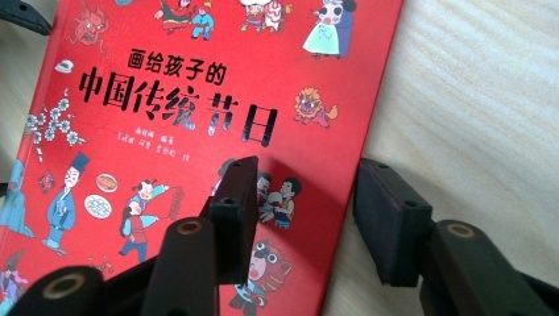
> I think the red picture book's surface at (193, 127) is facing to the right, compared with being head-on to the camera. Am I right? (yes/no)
No.
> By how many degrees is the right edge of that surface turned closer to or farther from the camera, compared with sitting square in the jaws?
Closer to the camera by 16°.
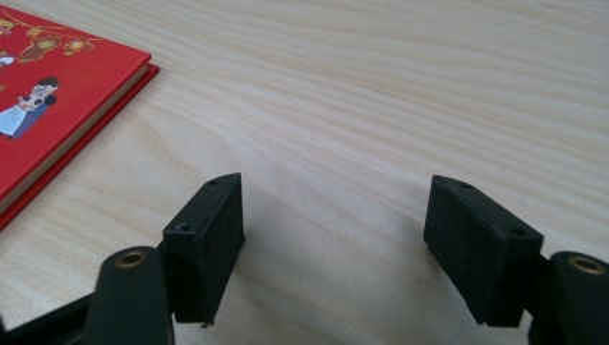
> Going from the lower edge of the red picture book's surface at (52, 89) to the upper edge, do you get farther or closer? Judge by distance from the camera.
Farther.
